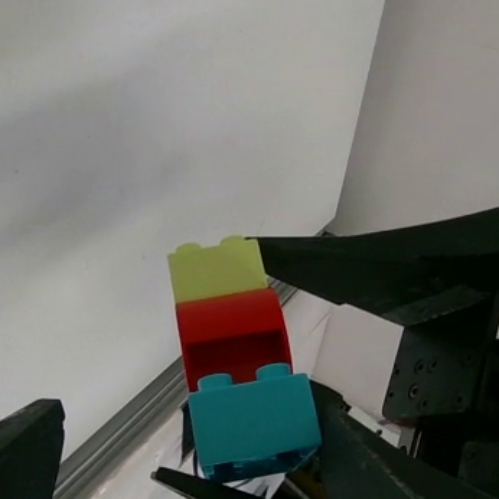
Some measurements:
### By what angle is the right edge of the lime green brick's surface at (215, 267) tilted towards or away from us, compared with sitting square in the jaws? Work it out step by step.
Normal (right, down, forward): (0.00, -0.60, -0.80)
Line between the fingertips: (1.00, 0.01, 0.06)
Result: 3° towards

